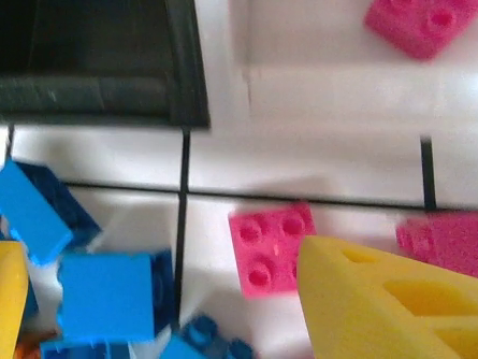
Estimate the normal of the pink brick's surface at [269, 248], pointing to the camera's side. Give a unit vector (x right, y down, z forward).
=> (-0.17, -0.06, -0.98)
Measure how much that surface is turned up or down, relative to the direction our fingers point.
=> Up by 40°.
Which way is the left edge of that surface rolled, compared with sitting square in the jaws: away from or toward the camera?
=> Away from the camera.
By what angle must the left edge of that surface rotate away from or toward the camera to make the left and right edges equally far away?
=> Turn it toward the camera by 6°.
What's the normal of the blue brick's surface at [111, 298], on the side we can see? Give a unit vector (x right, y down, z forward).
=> (-0.11, -0.07, -0.99)
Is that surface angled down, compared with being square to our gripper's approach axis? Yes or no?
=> No.
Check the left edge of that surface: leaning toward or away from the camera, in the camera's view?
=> Away from the camera.
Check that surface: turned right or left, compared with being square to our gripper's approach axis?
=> Left.
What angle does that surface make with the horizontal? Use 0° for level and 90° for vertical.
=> 1°.
